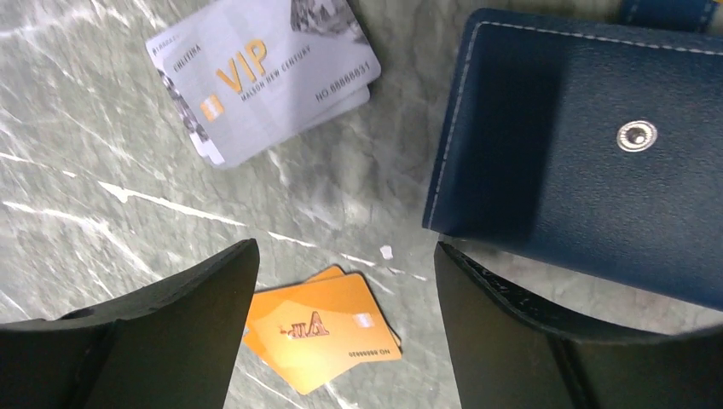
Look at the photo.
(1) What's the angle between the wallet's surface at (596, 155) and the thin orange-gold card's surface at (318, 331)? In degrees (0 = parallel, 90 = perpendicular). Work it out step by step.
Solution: Normal (right, down, forward): (-0.28, 0.42, -0.86)
Other normal: (-0.33, 0.42, -0.84)
Result: 3°
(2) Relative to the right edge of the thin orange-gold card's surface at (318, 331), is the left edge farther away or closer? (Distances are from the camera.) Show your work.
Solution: Normal (right, down, forward): (-0.33, 0.42, -0.84)
Result: Farther away
